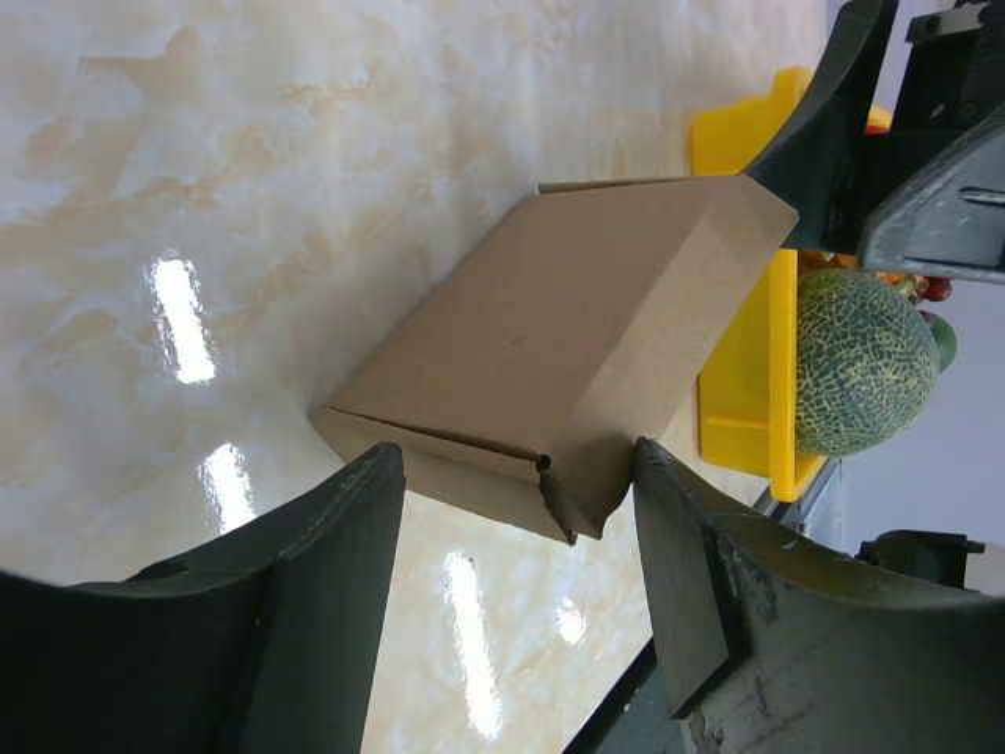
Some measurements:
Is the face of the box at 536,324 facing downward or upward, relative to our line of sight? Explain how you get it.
Normal (right, down, forward): [-0.40, -0.73, -0.56]
Result: Up.

